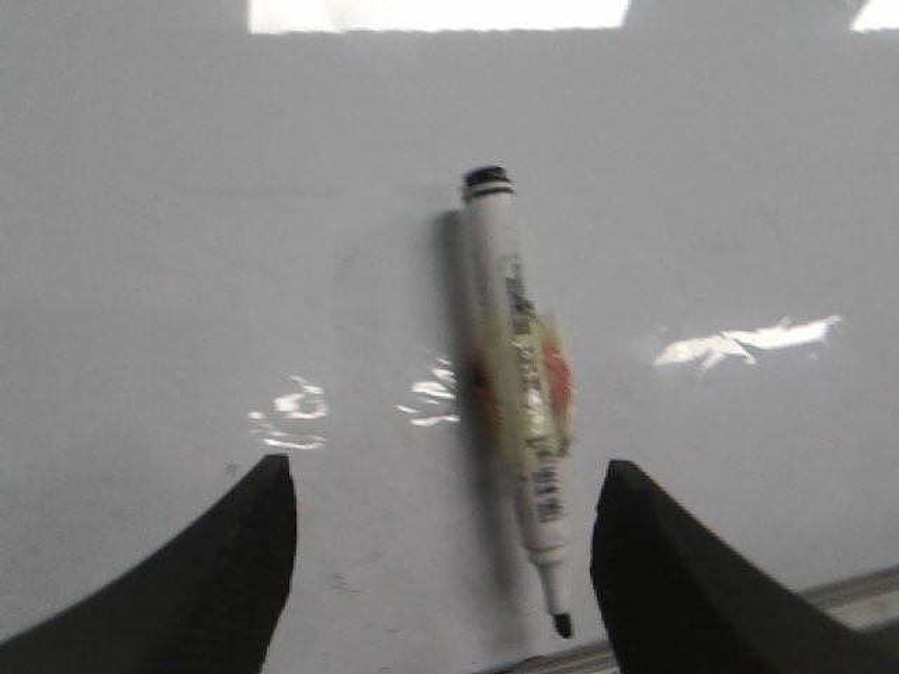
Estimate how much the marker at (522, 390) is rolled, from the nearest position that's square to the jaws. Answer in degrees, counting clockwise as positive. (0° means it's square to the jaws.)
-12
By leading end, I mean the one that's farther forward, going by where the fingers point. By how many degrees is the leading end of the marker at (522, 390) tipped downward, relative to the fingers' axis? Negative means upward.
-65
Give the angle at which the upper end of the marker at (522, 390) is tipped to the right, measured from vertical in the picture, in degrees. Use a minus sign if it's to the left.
-10
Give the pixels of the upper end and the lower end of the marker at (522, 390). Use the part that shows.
(485, 167) and (565, 637)
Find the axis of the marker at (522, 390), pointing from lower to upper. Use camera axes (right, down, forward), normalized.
(-0.16, -0.99, 0.04)
